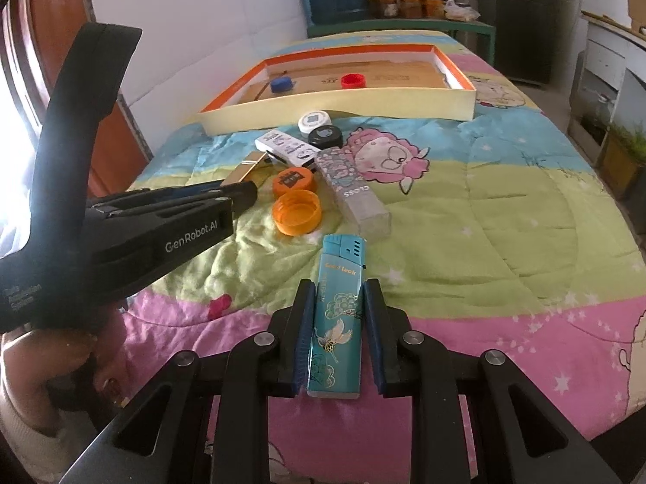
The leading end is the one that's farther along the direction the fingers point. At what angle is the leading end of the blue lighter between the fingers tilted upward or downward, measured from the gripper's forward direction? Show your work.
Ends: upper (342, 233); lower (333, 398)
Axis, lower to upper (right, down, forward): (0.08, -0.87, 0.49)
Fingers: (0.06, -0.34, 0.94)
Result: 40° upward
